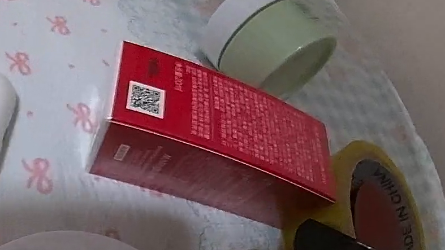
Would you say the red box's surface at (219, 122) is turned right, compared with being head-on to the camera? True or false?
True.
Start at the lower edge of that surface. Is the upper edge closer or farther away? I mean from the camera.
Farther away.
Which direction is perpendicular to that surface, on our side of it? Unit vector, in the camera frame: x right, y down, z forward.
[0.51, -0.53, -0.67]
